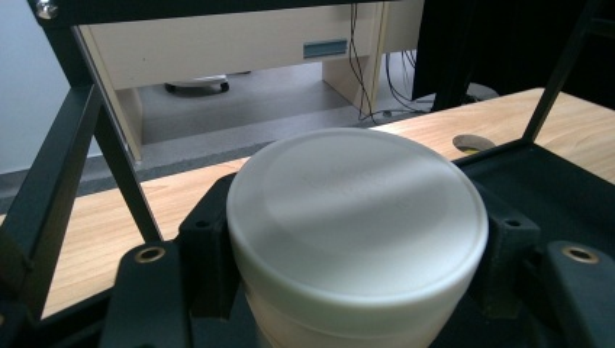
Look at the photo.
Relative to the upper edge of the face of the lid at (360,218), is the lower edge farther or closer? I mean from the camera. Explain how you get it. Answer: Normal (right, down, forward): (0.01, -0.74, -0.67)
Result: closer
